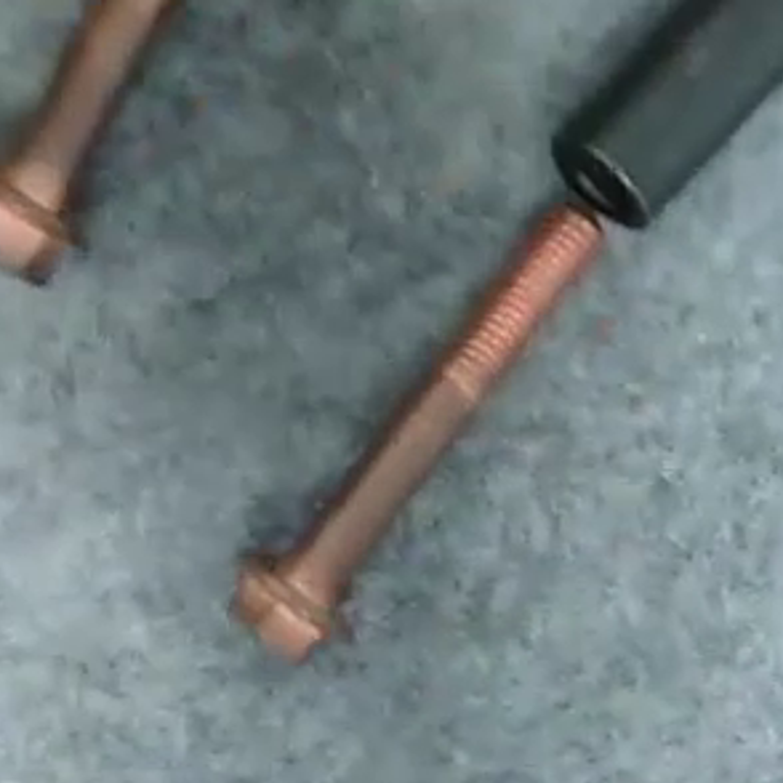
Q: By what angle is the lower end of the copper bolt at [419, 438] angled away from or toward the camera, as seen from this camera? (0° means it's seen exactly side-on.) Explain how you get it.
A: Ends: lower [265, 643]; upper [589, 211]
Axis, upper to lower (right, down, forward): [-0.60, 0.79, -0.13]
Result: 7° toward
